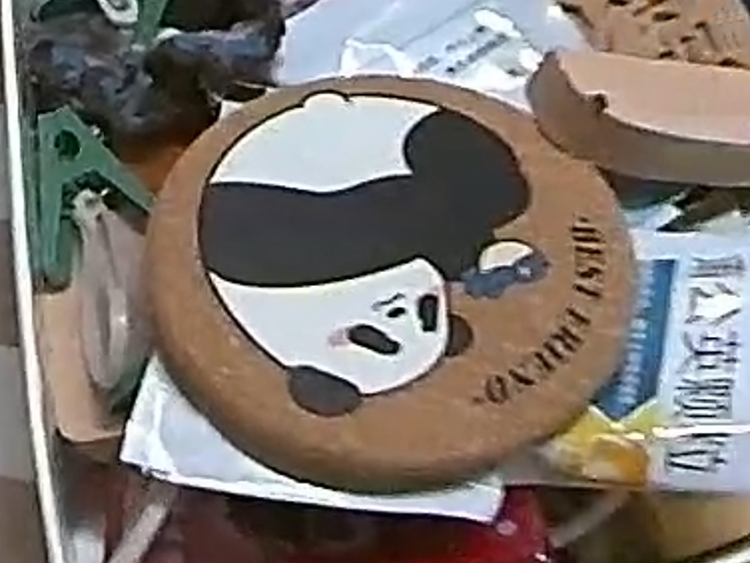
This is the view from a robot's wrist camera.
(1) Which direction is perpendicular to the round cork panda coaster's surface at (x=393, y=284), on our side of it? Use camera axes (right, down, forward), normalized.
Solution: x=0.18, y=-0.50, z=-0.85
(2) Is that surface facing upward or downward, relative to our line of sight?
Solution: Up
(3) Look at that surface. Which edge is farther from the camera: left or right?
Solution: Right
